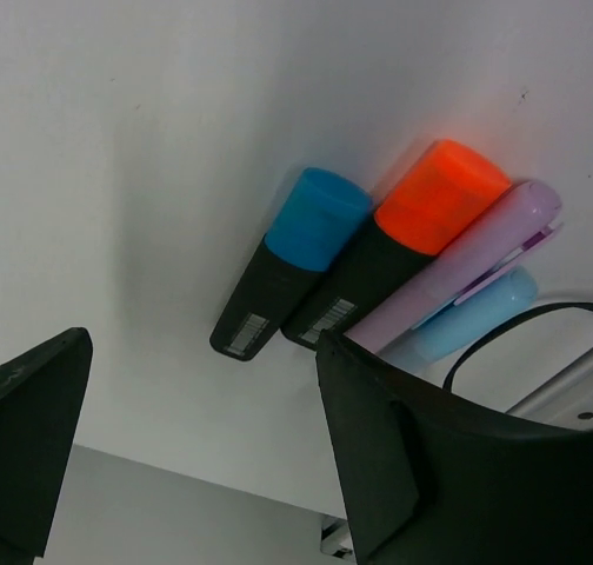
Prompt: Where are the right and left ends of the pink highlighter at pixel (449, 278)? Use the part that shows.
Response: (561, 197) and (355, 346)

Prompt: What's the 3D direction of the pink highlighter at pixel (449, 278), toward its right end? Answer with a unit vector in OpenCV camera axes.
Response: [0.56, -0.57, -0.61]

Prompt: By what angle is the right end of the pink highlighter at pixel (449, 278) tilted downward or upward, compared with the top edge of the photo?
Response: up by 36°

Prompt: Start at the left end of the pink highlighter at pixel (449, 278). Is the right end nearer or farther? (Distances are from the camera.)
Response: nearer

